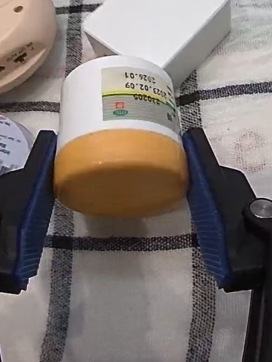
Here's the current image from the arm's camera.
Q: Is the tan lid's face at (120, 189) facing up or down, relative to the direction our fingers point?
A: down
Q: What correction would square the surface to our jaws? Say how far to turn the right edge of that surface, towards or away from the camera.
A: turn it 1 degree towards the camera
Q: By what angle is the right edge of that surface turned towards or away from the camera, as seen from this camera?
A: 4 degrees away
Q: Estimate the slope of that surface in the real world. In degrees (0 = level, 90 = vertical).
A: 78 degrees
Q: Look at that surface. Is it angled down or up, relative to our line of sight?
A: down
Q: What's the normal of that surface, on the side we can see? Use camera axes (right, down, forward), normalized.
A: [0.06, 0.87, -0.49]
